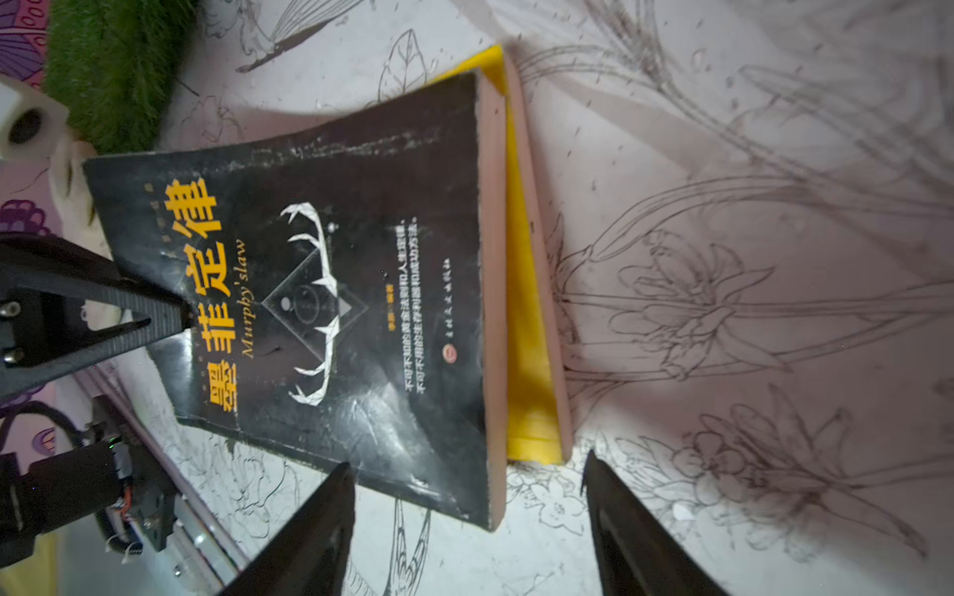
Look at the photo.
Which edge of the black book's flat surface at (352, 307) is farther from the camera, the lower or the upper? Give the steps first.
Normal (right, down, forward): x=-0.43, y=0.12, z=-0.89
Result: the lower edge
